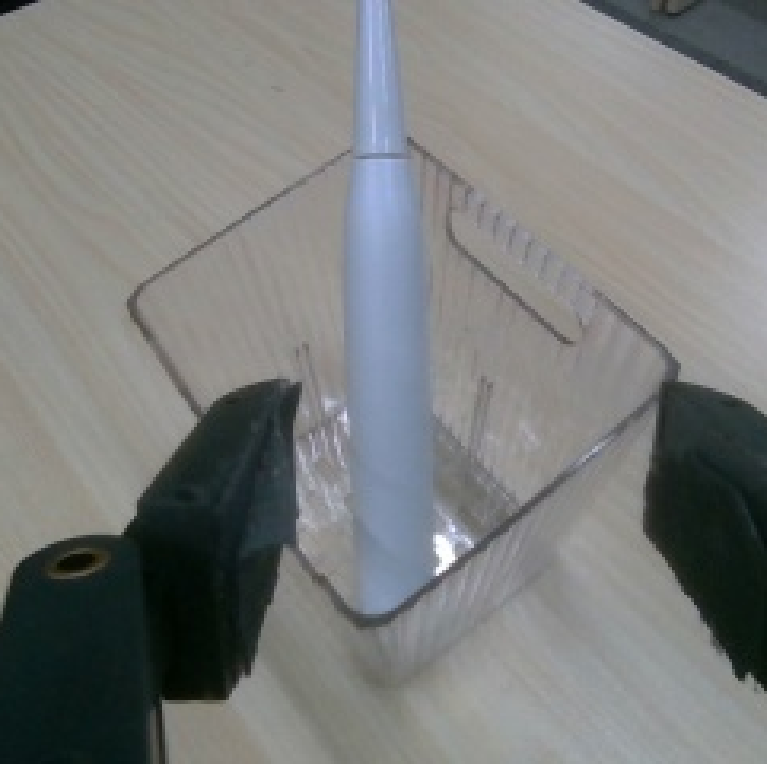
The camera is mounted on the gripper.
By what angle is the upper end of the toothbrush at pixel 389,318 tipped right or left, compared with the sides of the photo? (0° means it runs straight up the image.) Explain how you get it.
Ends: upper 378,1; lower 399,612
Result: 2° left
